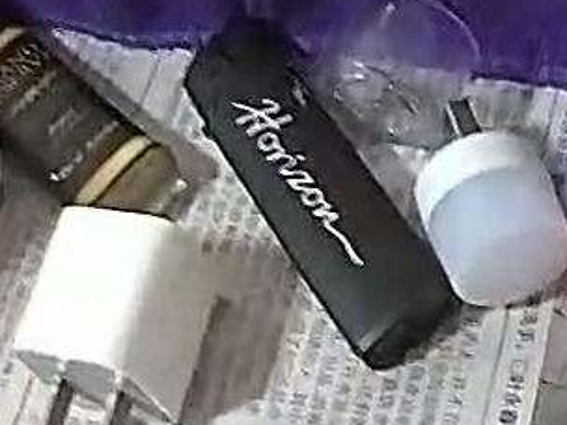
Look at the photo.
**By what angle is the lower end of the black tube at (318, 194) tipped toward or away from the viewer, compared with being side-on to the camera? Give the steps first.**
Ends: lower (423, 349); upper (219, 35)
Axis, upper to lower (right, down, forward): x=0.43, y=0.68, z=-0.59
Result: 37 degrees toward the viewer

